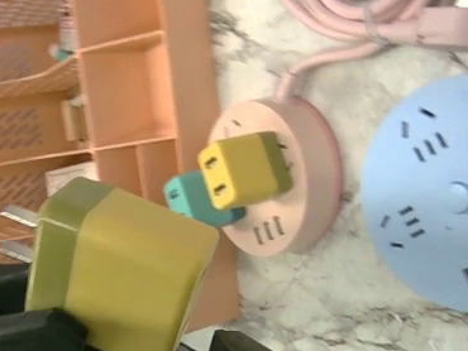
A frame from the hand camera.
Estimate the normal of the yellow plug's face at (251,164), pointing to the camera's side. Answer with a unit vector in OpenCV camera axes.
[0.50, -0.33, -0.80]
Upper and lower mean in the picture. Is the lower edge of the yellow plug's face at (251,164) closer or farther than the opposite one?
Closer.
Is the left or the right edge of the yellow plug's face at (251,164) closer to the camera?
Left.
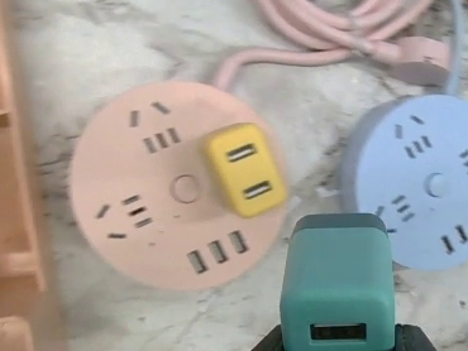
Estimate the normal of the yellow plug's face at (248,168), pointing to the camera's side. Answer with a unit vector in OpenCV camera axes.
[0.21, 0.04, -0.98]
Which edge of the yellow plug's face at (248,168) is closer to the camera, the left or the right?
Left.
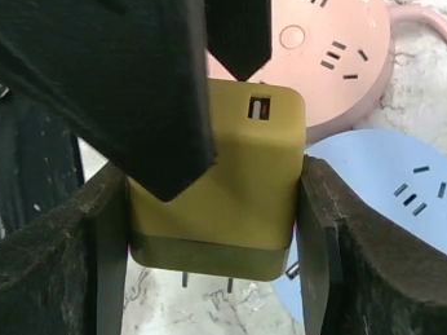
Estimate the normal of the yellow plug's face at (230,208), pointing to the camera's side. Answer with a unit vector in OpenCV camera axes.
[-0.07, 0.51, -0.86]
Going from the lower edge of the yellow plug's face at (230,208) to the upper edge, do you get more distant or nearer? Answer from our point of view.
Nearer.
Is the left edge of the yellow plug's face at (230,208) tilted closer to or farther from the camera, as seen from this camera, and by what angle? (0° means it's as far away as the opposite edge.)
Farther by 4°.
